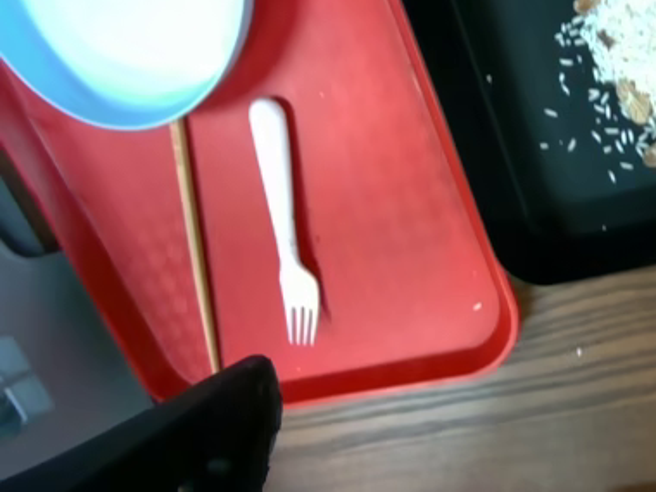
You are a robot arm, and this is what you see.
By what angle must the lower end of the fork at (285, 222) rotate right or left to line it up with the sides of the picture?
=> Turn it 10 degrees left
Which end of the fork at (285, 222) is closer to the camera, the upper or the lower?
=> Upper
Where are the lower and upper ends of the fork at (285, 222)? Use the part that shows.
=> (308, 345) and (263, 98)
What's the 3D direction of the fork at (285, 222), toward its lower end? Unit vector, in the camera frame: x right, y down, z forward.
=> [0.15, 0.91, 0.39]
